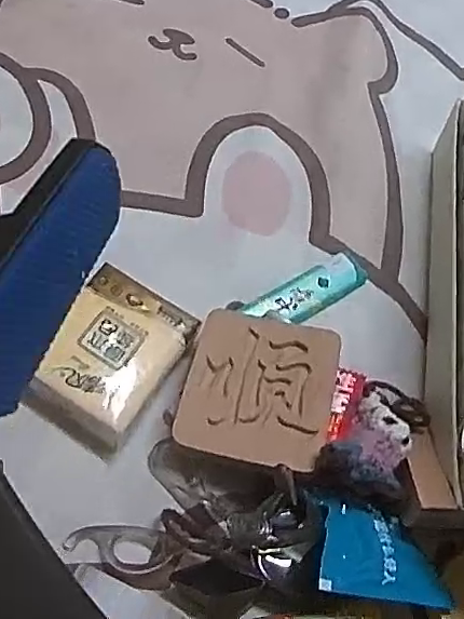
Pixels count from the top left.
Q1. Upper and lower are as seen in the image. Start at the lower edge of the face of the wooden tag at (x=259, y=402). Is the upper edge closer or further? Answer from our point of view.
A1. Further

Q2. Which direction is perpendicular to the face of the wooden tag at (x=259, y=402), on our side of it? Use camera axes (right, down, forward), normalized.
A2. x=-0.01, y=-0.53, z=-0.85

